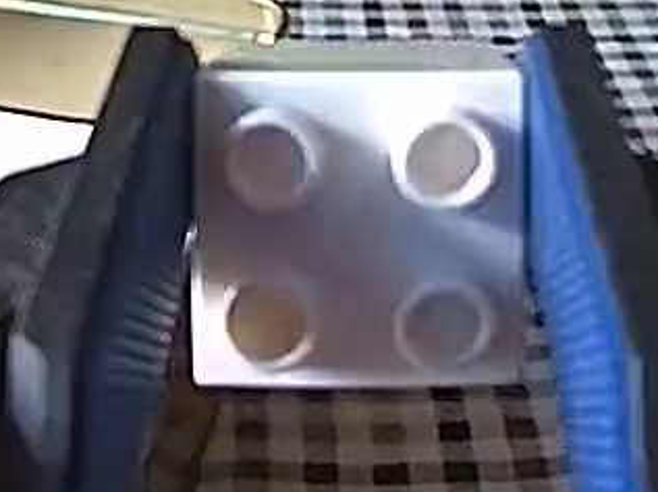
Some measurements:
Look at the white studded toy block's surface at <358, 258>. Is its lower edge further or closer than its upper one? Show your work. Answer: Normal (right, down, forward): [-0.03, 0.27, -0.96]
Result: Further
